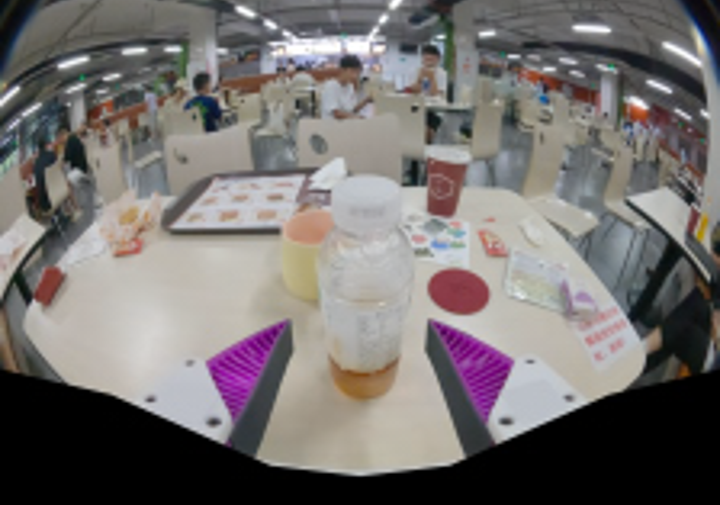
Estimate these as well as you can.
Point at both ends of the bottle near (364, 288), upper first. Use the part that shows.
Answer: (368, 178) and (360, 397)
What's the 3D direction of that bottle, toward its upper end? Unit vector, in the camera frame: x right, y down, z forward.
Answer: (0.02, -0.89, -0.45)
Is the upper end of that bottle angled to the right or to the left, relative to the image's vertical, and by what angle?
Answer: 2° right.
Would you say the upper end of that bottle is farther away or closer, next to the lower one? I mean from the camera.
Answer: Closer.
